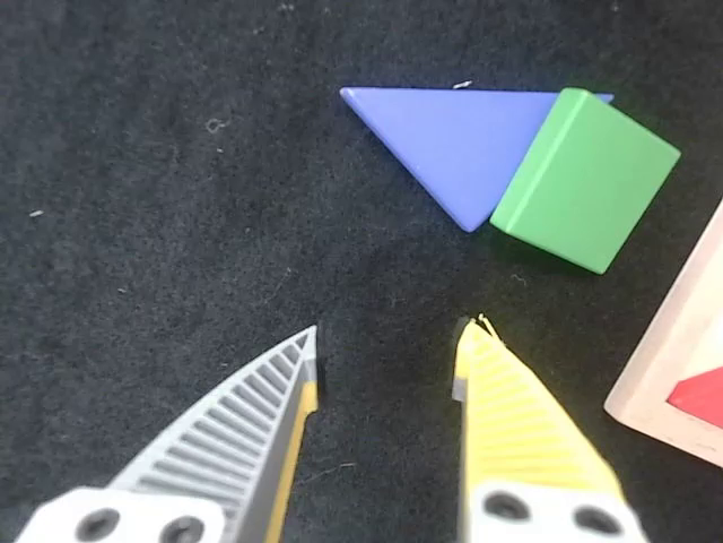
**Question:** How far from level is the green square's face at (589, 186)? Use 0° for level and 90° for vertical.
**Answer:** 6 deg

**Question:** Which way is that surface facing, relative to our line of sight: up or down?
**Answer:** Down

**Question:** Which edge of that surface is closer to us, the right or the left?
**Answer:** The left edge

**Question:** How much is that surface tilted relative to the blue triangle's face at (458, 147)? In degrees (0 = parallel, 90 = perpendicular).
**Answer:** 7 deg

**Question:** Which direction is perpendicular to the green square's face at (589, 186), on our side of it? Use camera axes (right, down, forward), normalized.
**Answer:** (0.10, 0.30, -0.95)

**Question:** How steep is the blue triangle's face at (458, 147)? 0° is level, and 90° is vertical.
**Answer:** 1 deg

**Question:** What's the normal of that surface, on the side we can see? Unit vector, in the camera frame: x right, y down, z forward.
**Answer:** (0.02, 0.22, -0.97)

